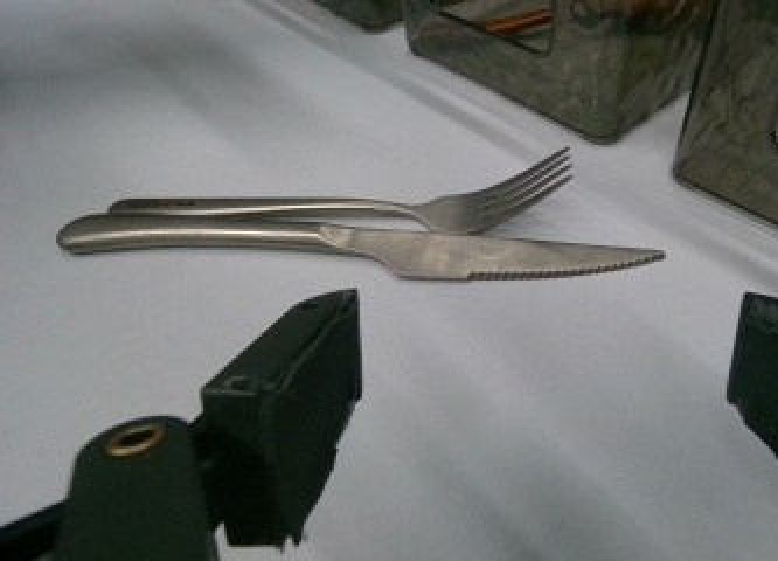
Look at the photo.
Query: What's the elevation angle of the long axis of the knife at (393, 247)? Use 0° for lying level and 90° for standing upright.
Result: 1 degree.
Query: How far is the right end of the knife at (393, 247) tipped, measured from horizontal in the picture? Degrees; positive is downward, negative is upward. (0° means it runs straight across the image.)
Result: 5
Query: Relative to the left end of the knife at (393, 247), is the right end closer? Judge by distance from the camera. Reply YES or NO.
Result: YES
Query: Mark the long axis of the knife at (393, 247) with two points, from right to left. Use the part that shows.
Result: (661, 270) and (59, 220)
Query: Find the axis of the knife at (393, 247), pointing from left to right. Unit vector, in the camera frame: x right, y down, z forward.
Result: (0.95, 0.09, -0.30)
